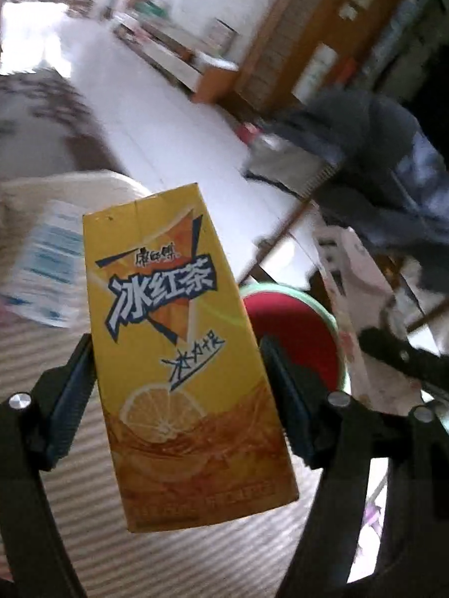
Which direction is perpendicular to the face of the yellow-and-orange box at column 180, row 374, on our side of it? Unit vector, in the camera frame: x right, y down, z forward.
(0.02, -0.41, -0.91)
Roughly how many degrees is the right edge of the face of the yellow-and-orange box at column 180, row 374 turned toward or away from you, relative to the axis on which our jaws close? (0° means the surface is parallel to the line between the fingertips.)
7 degrees toward
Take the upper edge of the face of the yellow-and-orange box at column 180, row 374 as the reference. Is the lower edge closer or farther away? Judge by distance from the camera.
closer
